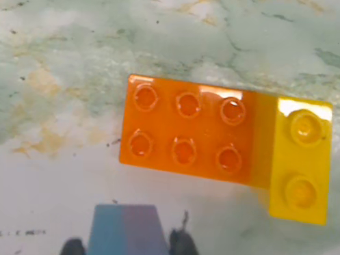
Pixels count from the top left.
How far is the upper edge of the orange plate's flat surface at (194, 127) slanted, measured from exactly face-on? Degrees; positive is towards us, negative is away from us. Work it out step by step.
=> Normal (right, down, forward): (-0.03, 0.13, -0.99)
Result: 8
